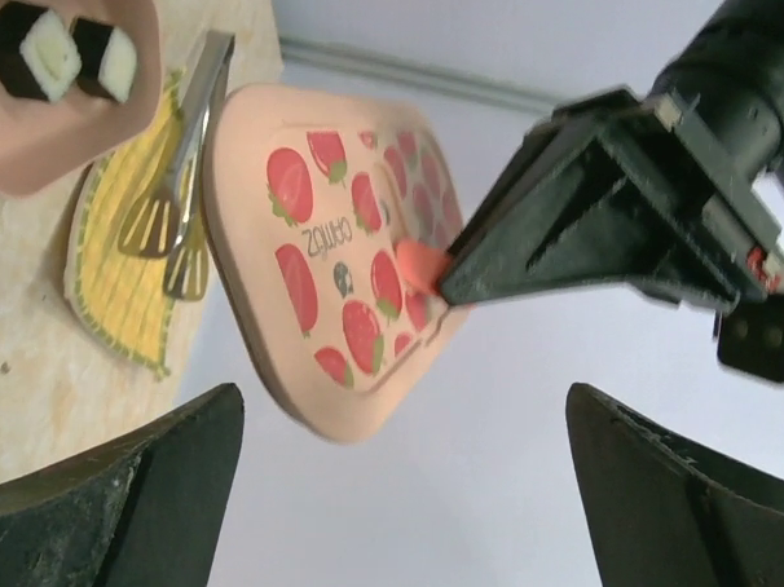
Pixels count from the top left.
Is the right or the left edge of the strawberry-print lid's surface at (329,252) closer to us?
Left.

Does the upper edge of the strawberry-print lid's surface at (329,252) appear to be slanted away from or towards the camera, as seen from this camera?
Away.

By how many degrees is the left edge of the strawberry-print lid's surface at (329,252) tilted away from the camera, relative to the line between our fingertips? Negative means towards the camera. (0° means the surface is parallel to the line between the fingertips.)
-61

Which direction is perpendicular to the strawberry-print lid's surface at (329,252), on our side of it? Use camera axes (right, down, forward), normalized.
x=0.86, y=-0.18, z=-0.48

